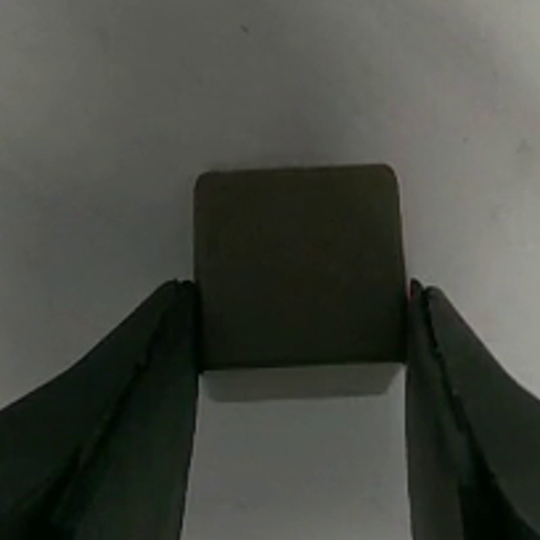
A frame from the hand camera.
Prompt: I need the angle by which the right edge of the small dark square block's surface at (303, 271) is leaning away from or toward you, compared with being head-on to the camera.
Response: toward by 1°

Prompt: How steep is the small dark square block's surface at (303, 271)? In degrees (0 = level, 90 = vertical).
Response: 30°

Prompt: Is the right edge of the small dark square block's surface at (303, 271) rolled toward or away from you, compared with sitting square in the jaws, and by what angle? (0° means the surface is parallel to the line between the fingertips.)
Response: away by 2°

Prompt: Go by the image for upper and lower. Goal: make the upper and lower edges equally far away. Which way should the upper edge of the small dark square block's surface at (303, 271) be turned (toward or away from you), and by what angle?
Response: turn it toward me by 1°

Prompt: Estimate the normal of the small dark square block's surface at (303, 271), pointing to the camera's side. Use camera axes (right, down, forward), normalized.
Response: [-0.05, -0.02, -1.00]

